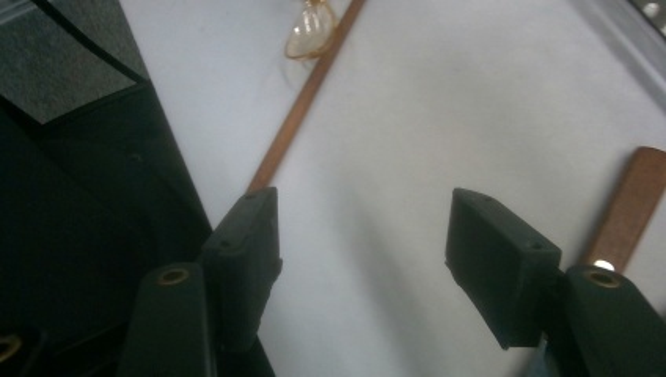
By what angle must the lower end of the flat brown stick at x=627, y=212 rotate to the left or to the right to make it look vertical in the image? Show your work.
Ends: lower x=601, y=271; upper x=656, y=149
Result: turn it 24° to the right
